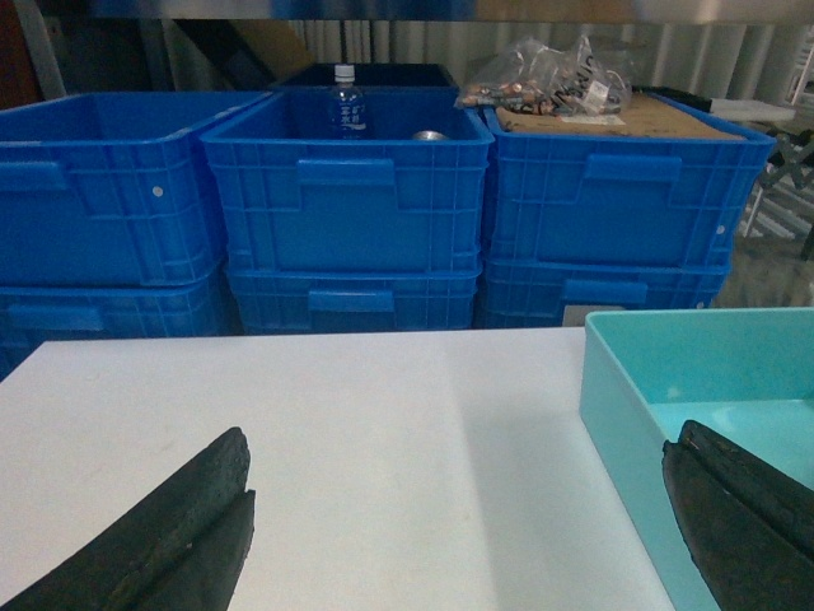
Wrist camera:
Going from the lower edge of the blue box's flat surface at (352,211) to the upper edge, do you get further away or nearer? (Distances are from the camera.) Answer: Nearer.
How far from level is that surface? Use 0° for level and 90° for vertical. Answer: 88°.
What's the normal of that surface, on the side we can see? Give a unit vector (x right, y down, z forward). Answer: (0.00, 0.53, -0.85)
